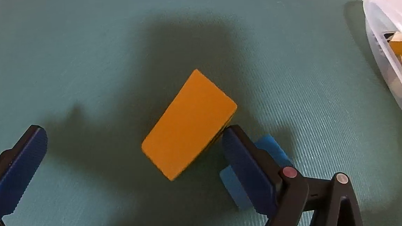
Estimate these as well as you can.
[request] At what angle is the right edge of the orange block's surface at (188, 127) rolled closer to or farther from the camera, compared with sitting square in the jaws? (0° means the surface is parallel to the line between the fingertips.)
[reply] closer by 47°
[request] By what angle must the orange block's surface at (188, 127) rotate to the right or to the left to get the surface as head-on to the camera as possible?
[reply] turn it right by 32°
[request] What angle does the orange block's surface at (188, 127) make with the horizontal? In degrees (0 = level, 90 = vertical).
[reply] 43°
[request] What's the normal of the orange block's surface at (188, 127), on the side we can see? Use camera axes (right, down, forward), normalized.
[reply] x=-0.48, y=-0.02, z=-0.88
